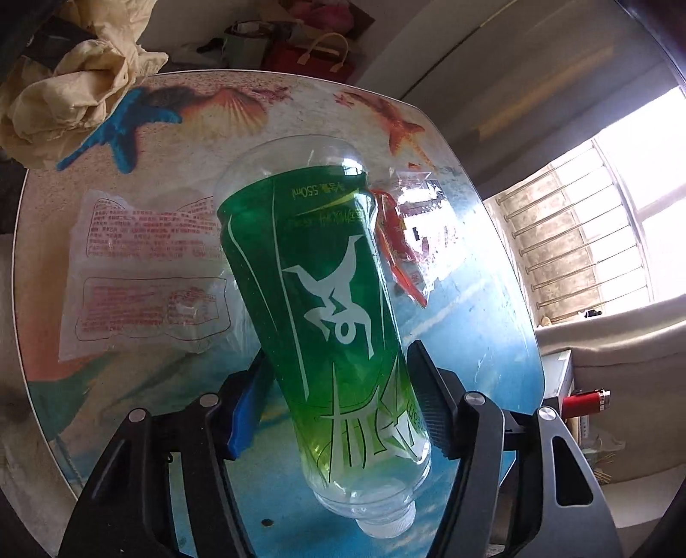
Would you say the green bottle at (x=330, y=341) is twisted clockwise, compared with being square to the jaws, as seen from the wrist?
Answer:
No
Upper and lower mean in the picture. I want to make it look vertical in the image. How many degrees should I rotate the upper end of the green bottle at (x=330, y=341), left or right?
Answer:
Turn it 17 deg right
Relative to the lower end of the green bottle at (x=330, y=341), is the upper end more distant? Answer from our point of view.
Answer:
No
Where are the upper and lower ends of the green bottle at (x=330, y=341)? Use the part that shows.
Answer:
(x=276, y=140) and (x=394, y=536)
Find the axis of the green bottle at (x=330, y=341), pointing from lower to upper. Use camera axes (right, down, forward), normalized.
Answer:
(-0.26, -0.96, -0.08)
